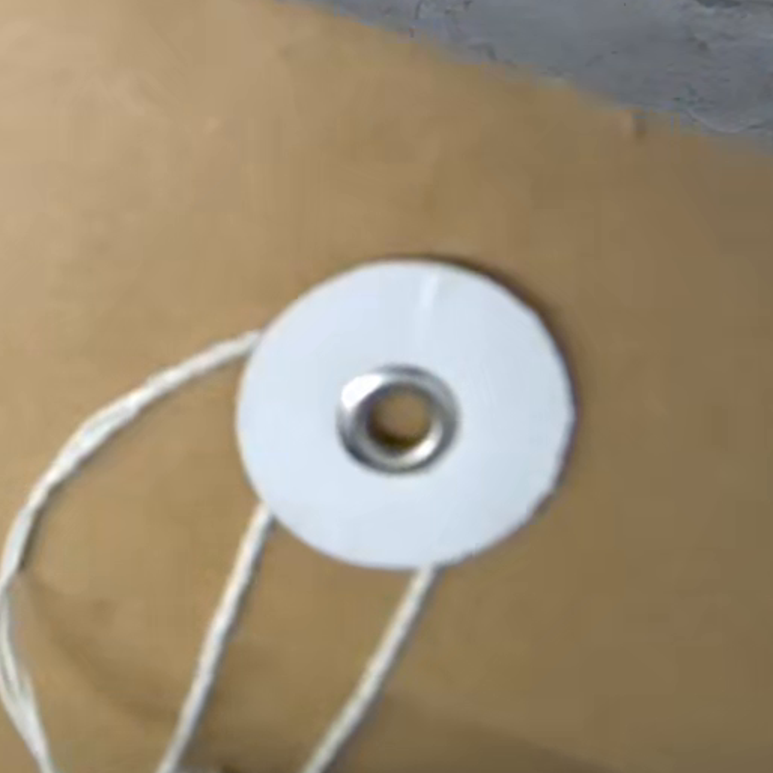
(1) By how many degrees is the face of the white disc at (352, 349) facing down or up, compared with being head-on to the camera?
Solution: Down by 22°
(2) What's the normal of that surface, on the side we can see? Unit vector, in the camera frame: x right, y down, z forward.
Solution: (0.02, 0.41, -0.91)
